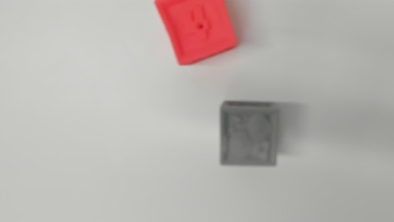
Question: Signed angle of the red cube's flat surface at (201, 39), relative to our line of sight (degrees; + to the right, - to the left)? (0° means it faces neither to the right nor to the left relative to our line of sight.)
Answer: -5

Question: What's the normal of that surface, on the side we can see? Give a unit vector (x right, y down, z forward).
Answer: x=-0.10, y=0.05, z=-0.99

